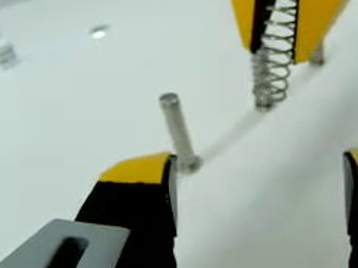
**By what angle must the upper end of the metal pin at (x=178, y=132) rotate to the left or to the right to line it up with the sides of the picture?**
turn it right by 17°

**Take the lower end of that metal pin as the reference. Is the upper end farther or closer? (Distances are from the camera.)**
closer

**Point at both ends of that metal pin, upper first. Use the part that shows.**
(x=167, y=93) and (x=191, y=171)

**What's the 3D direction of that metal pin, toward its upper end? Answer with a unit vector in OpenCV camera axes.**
x=-0.21, y=-0.74, z=-0.63

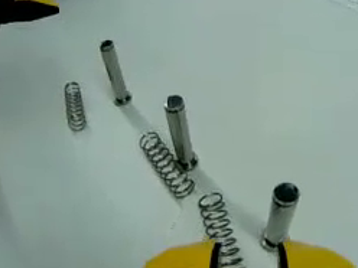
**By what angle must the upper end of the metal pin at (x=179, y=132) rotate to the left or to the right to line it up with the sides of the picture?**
turn it right by 13°

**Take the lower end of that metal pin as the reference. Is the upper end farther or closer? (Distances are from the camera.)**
closer

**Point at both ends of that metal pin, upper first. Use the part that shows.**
(x=171, y=95) and (x=188, y=169)

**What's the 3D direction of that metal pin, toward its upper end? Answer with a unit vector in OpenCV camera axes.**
x=-0.14, y=-0.65, z=-0.75

